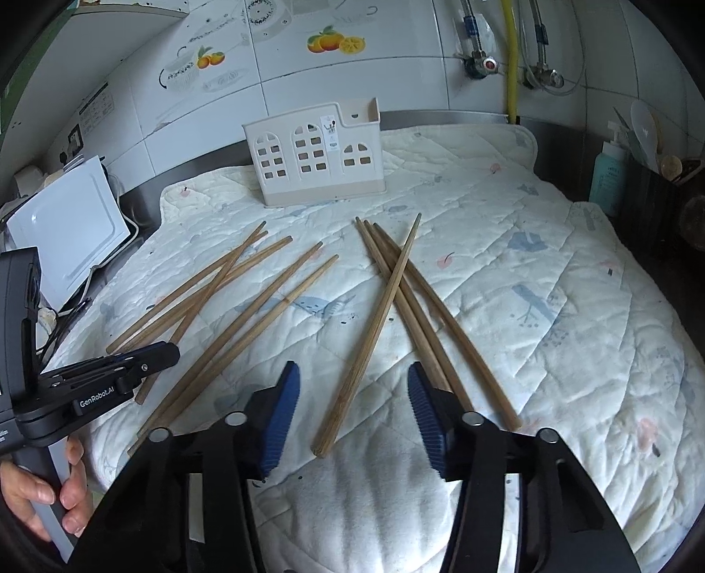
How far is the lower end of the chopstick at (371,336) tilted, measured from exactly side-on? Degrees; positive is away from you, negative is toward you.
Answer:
-46
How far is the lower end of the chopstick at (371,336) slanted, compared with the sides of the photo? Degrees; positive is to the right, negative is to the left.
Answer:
-23
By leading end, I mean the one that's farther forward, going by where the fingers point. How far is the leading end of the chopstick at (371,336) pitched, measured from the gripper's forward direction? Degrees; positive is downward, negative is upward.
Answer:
-32
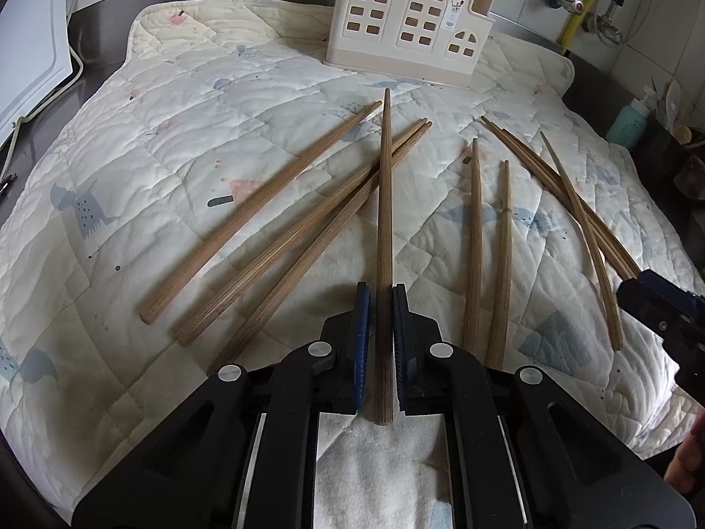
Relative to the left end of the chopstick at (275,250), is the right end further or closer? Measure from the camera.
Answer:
Further.
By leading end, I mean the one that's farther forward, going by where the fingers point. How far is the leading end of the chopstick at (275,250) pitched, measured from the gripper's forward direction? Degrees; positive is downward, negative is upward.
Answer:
-25
